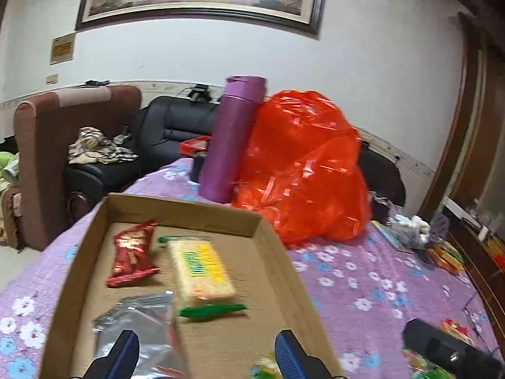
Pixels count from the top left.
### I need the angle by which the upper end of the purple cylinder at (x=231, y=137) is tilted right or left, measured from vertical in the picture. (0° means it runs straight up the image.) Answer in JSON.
{"direction": "right", "degrees": 15}

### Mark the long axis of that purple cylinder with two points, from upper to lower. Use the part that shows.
(x=248, y=73) and (x=213, y=201)

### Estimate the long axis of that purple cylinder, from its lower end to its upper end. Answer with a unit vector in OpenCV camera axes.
x=0.30, y=-0.93, z=-0.20

